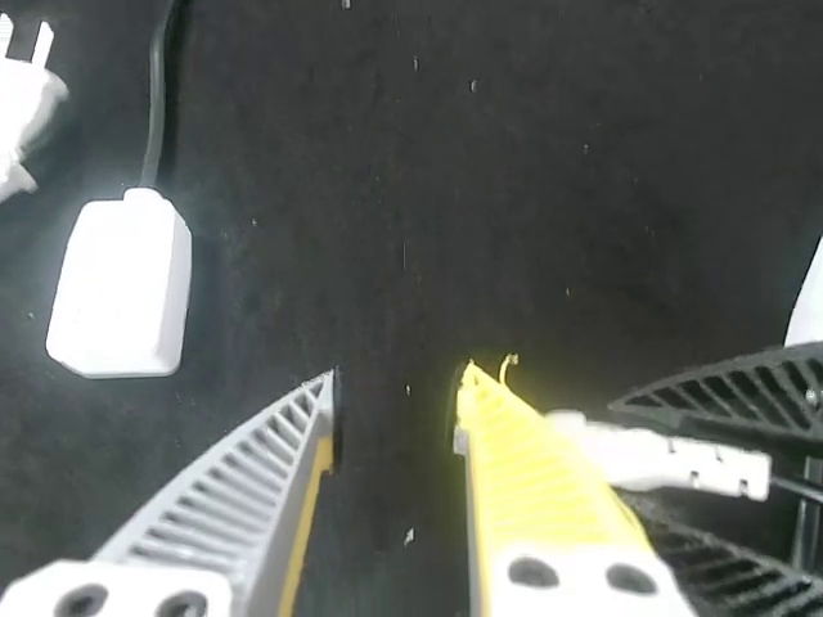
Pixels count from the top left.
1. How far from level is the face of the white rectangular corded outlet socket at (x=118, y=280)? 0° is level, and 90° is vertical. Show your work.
Normal (right, down, forward): x=0.12, y=-0.34, z=-0.93
Up: x=0.04, y=-0.32, z=-0.95
Result: 5°
